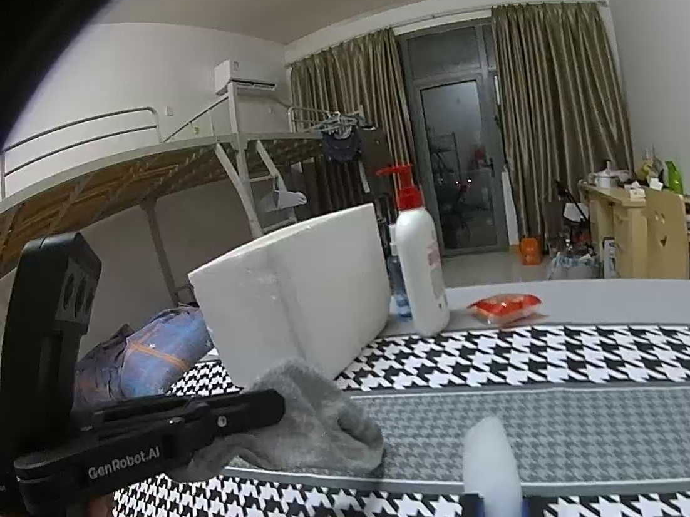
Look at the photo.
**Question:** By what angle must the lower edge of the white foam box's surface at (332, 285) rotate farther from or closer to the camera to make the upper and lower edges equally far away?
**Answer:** turn it 6 degrees farther from the camera

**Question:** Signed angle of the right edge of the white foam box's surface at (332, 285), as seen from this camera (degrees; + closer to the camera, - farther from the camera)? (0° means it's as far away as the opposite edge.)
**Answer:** -49

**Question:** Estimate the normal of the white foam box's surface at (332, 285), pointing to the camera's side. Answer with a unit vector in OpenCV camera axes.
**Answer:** (0.77, -0.10, -0.63)

